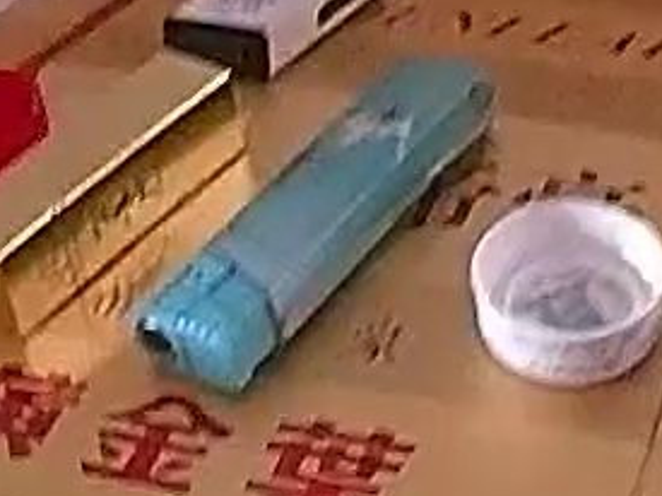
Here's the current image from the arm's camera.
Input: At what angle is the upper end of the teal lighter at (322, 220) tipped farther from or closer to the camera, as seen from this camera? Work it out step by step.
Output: Ends: upper (474, 62); lower (175, 381)
Axis, lower to upper (right, down, forward): x=0.55, y=-0.60, z=0.58
Result: 37 deg farther.
